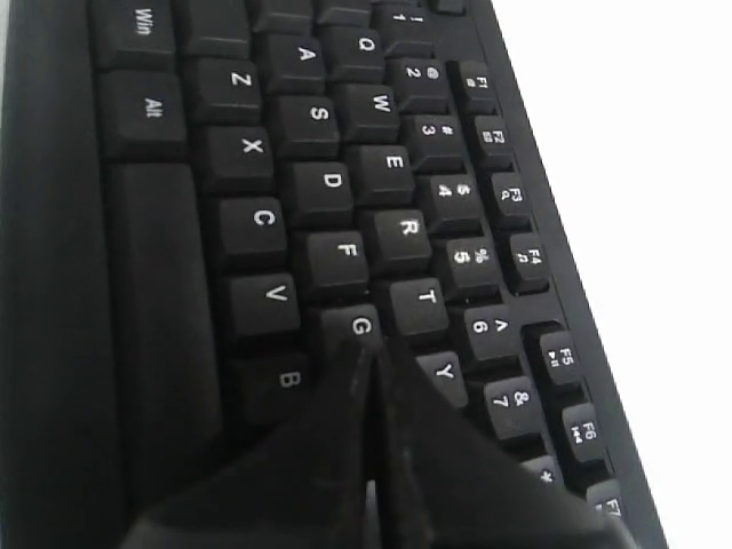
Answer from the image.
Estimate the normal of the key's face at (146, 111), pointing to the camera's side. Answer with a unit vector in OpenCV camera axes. (0.33, -0.30, -0.90)
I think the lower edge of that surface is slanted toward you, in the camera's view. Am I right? Yes.
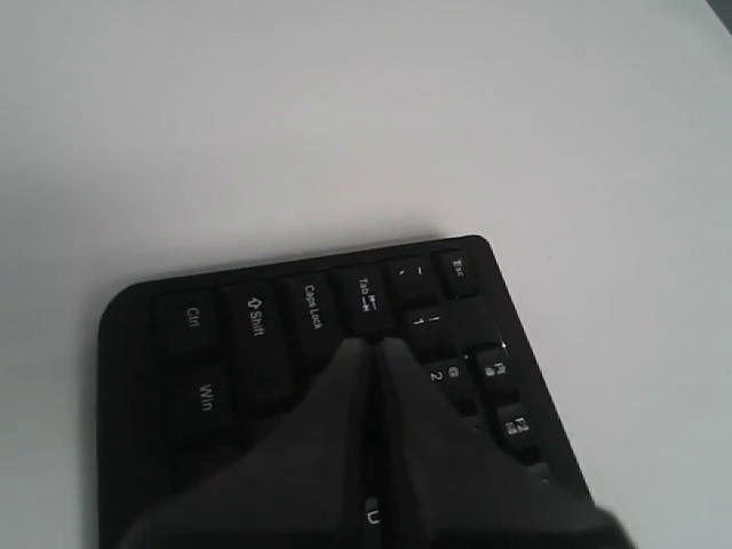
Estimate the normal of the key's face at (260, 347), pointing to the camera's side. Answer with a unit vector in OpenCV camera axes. (0.27, -0.43, -0.86)
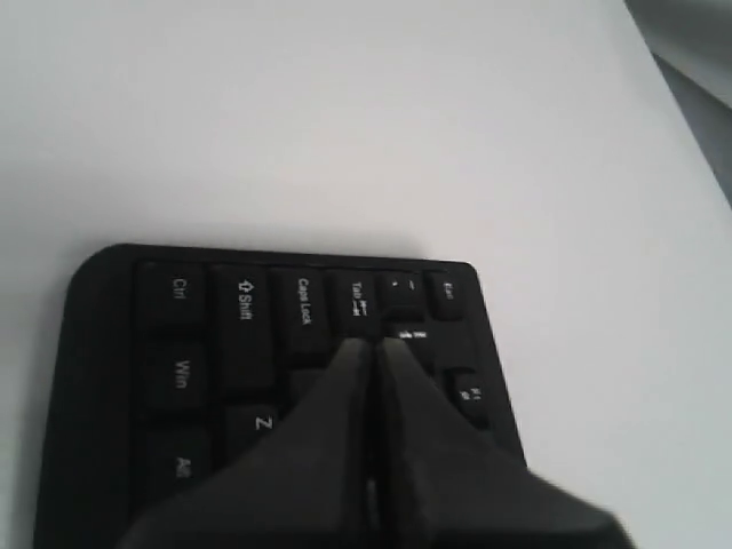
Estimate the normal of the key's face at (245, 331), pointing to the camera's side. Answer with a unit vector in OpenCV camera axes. (0.46, -0.41, -0.79)
